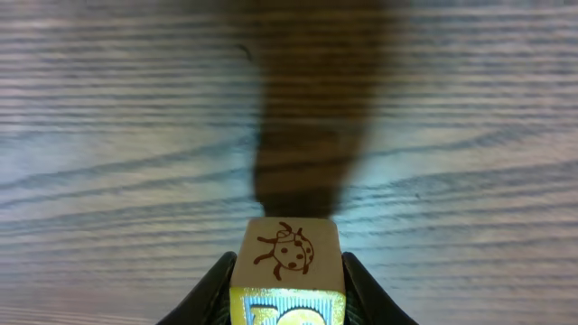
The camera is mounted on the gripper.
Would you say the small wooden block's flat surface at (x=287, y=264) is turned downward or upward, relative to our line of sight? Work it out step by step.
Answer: Normal (right, down, forward): [0.03, -0.89, -0.46]
Result: up
